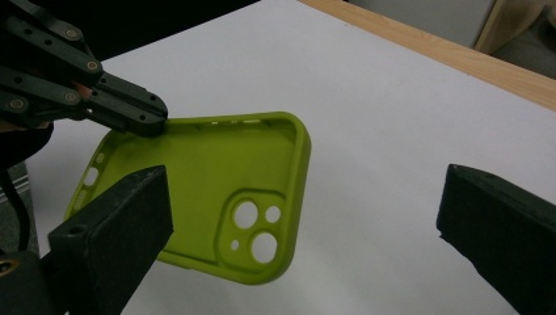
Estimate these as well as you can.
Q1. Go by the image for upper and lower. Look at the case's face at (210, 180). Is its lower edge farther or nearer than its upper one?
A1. Nearer.

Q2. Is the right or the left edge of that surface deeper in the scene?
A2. The left edge.

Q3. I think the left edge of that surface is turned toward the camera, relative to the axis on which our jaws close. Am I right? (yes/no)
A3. No.

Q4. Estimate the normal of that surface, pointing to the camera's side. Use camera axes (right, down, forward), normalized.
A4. (-0.43, -0.39, -0.82)

